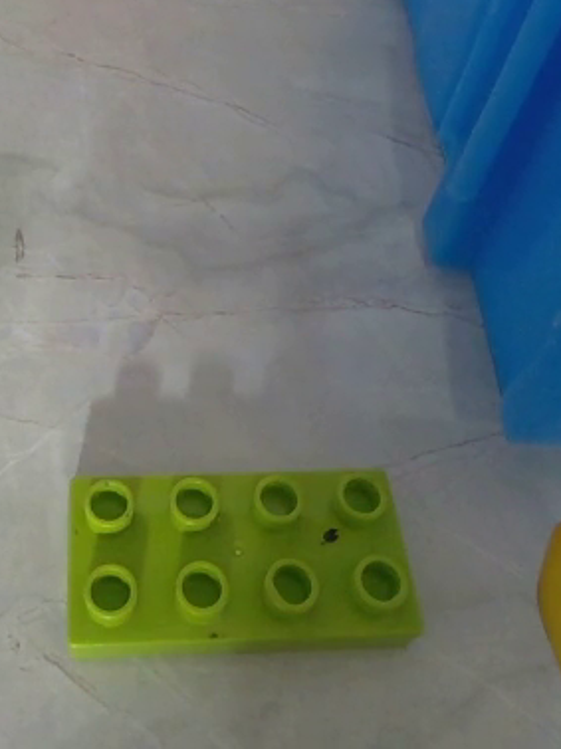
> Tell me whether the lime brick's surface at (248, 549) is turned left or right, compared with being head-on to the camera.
right
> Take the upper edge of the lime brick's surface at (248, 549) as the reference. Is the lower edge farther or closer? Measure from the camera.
closer
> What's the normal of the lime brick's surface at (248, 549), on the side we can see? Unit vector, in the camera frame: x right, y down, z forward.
(0.19, -0.54, -0.82)
